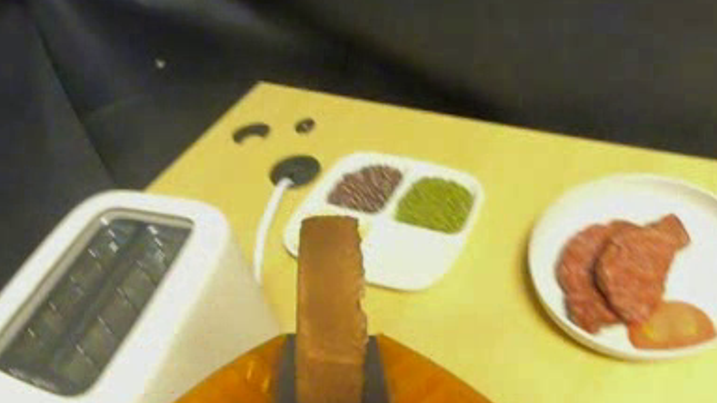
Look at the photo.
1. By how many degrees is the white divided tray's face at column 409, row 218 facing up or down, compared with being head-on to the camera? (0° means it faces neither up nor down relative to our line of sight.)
Up by 42 deg.
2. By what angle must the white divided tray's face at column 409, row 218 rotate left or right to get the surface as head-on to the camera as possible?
Turn it right by 4 deg.
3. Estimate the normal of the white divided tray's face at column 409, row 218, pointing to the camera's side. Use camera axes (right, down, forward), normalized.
x=-0.11, y=-0.69, z=-0.72
